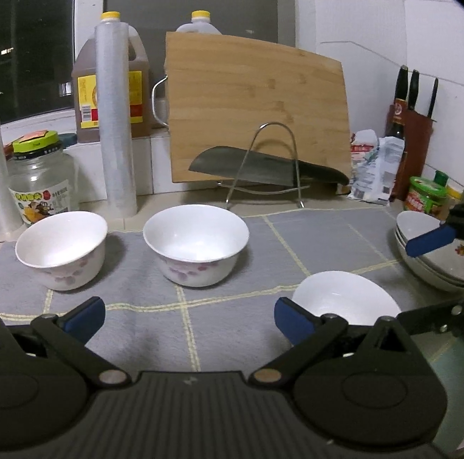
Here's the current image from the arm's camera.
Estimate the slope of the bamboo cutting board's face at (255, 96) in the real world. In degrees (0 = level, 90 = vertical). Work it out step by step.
Normal (right, down, forward): [0.35, 0.20, -0.92]
Up: [0.09, -0.85, -0.52]
Result: 71 degrees

